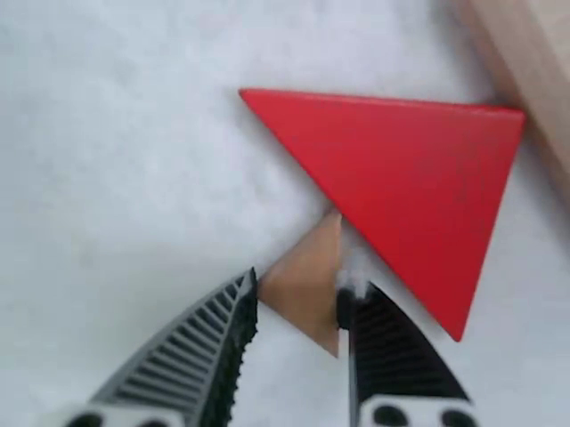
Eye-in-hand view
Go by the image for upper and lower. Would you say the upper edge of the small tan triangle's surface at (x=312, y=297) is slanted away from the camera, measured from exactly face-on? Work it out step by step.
Normal (right, down, forward): (-0.09, 0.28, -0.96)
Result: no
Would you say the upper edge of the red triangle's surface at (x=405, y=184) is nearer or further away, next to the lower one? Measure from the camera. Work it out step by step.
Normal (right, down, forward): (-0.04, 0.36, -0.93)
Result: nearer
